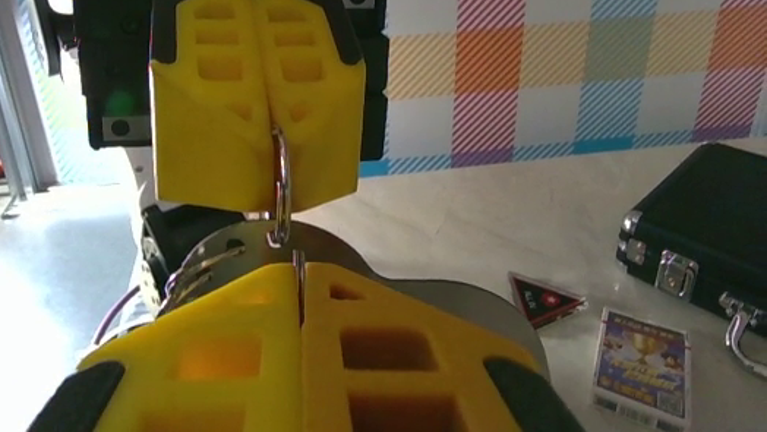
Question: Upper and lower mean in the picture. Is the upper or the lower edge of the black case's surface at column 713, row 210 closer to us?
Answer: lower

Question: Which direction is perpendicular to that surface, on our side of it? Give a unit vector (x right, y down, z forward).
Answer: x=0.00, y=-0.81, z=-0.58

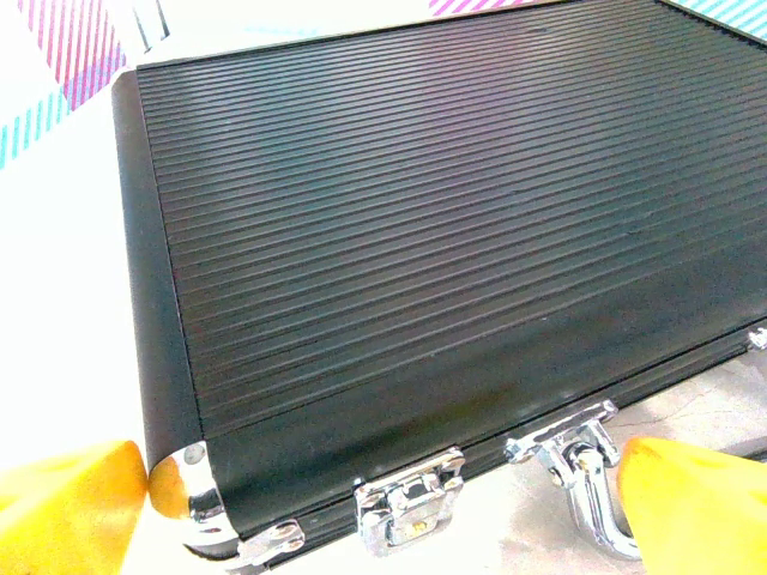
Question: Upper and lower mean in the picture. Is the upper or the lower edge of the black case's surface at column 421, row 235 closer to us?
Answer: lower

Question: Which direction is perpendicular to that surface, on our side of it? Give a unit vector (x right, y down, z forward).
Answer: x=0.02, y=-0.65, z=-0.76

